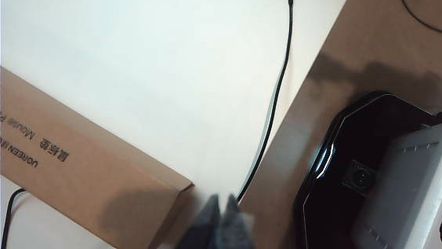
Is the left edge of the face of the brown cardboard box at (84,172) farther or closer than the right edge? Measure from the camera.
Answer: farther
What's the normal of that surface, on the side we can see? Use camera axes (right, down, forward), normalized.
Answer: [-0.08, -0.04, -1.00]
